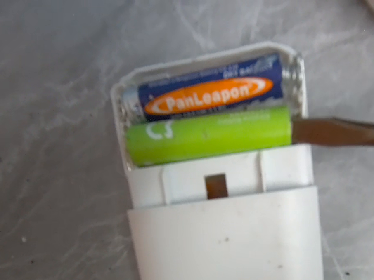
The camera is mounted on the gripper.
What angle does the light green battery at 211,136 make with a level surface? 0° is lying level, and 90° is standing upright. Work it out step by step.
Ends: right 291,124; left 127,149
Axis, left to right (right, down, forward): [0.95, -0.17, -0.26]
Up: [-0.33, -0.12, -0.94]
Result: 3 deg
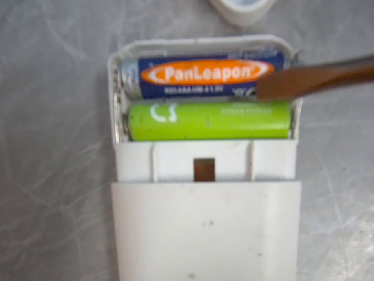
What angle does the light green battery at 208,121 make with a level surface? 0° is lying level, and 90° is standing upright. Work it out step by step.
Ends: right 291,119; left 126,123
Axis, left to right (right, down, forward): [0.99, -0.03, -0.13]
Up: [-0.15, -0.11, -0.98]
Result: 1 deg
